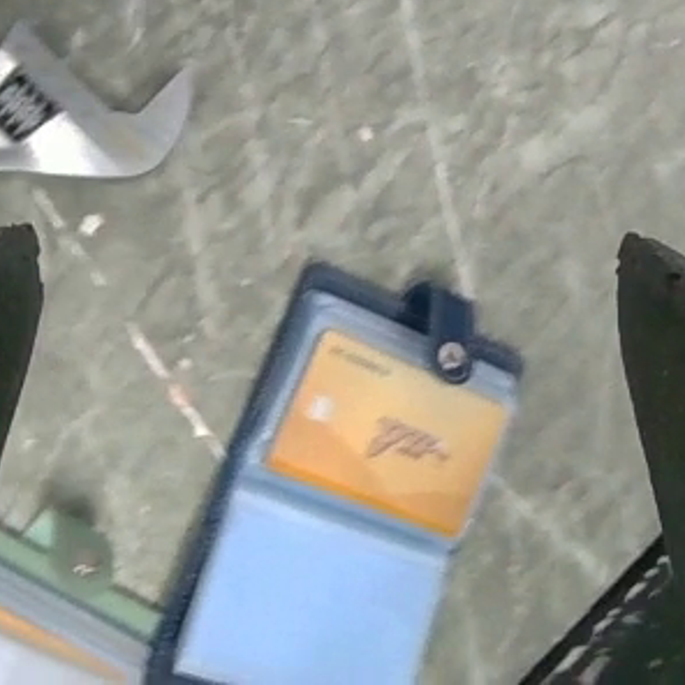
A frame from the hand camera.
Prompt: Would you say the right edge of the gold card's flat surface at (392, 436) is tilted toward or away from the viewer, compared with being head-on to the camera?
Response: away

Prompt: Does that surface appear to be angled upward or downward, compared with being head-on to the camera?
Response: down

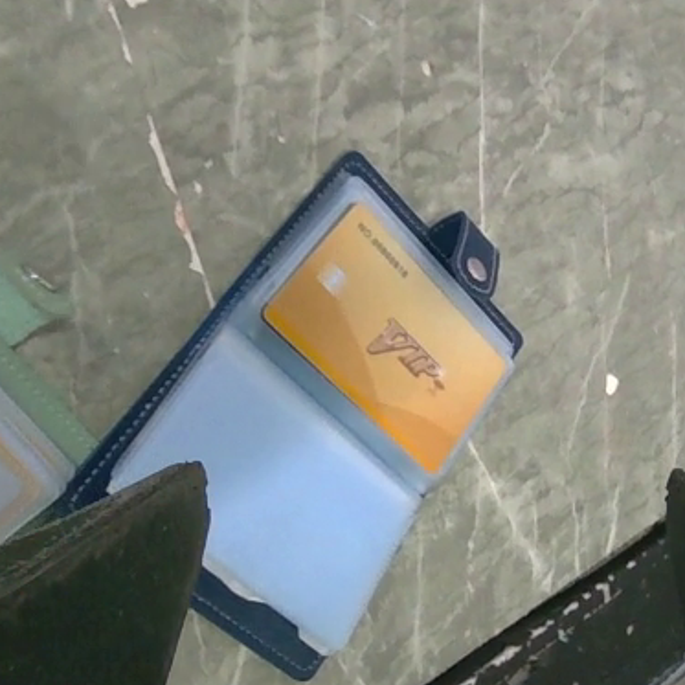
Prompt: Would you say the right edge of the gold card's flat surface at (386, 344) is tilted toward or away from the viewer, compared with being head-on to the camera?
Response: away

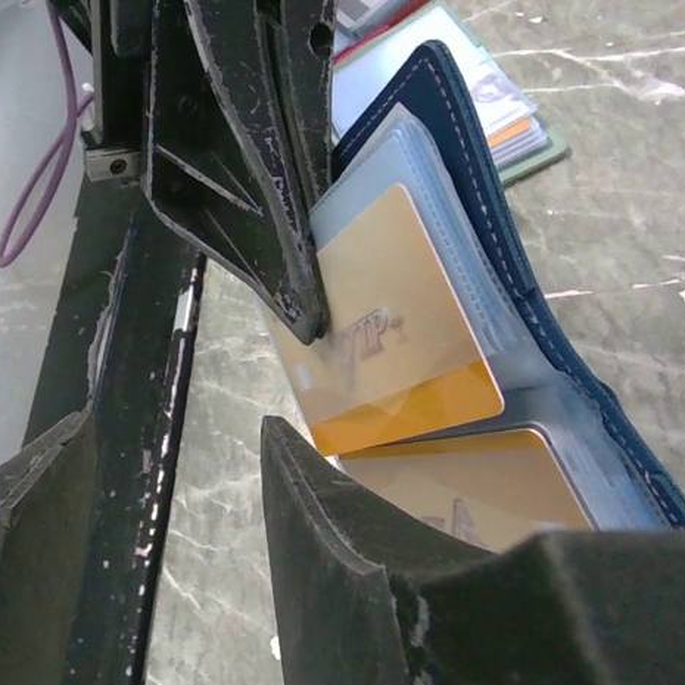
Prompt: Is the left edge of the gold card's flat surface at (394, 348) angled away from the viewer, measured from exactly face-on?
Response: yes

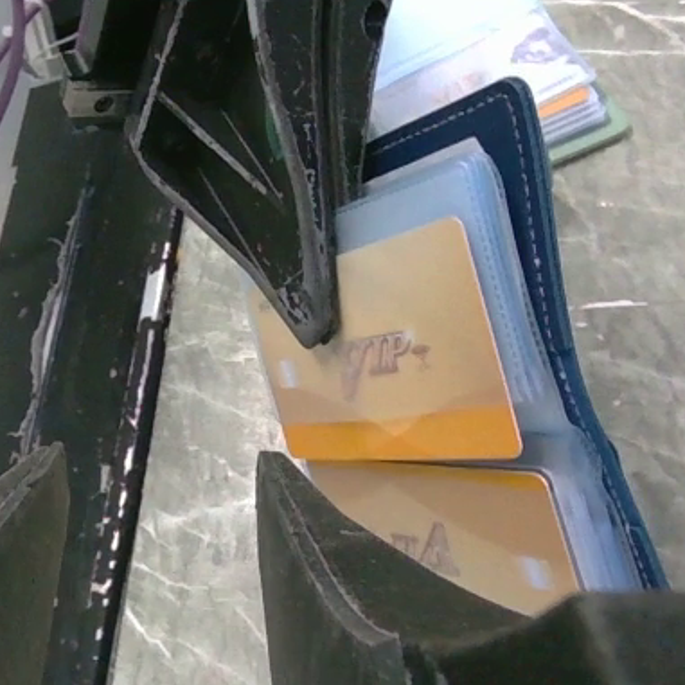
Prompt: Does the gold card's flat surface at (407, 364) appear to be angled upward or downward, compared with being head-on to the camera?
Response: down

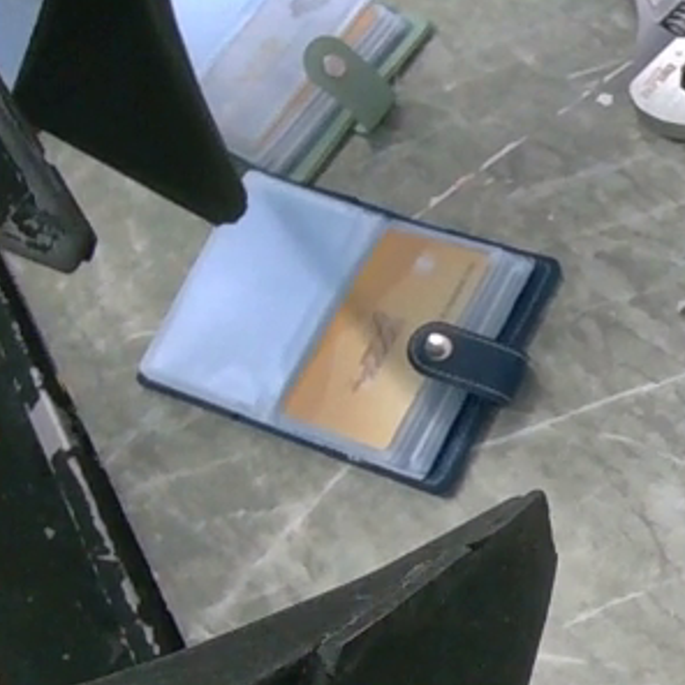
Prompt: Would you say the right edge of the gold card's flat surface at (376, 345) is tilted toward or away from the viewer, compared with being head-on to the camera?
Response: toward

